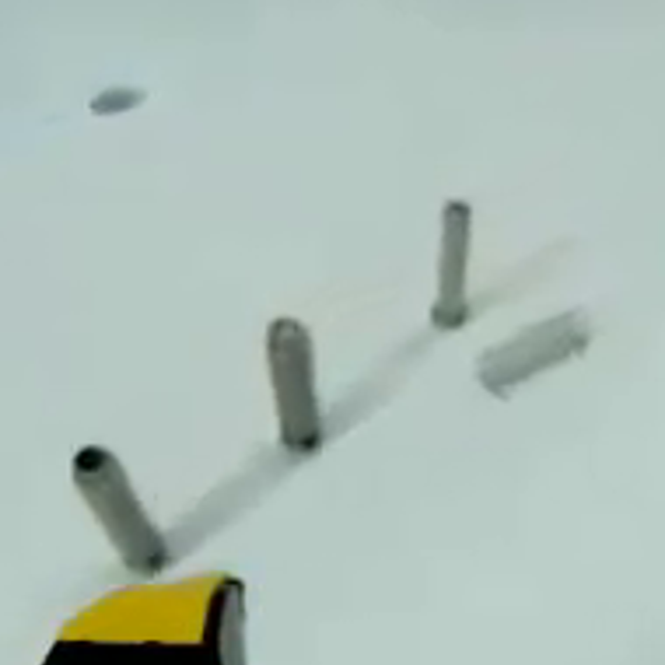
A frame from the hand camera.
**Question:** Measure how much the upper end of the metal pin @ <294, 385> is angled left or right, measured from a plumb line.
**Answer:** Right by 1 deg.

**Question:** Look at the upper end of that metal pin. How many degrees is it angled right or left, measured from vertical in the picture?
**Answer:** Left by 8 deg.

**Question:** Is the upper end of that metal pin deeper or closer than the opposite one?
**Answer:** Closer.

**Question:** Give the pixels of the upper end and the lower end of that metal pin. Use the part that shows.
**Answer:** <285, 319> and <304, 450>

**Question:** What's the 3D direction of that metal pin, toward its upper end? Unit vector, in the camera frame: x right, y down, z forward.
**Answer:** (-0.05, -0.71, -0.70)

